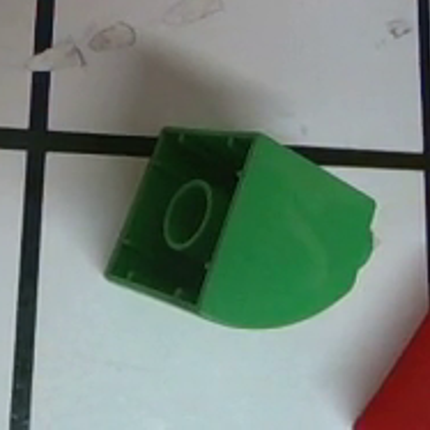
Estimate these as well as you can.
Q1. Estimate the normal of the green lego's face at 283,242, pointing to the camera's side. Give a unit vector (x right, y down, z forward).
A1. [0.57, 0.10, -0.81]

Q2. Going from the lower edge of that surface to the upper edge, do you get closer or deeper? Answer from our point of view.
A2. closer

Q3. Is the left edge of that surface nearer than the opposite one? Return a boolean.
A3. true

